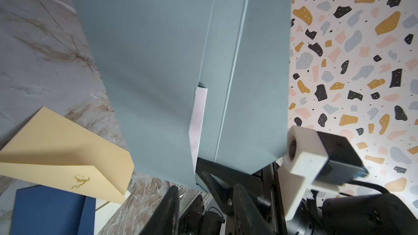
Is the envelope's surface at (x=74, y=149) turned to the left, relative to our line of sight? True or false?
False
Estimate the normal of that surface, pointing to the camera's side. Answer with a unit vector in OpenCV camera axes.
(0.84, -0.06, -0.53)
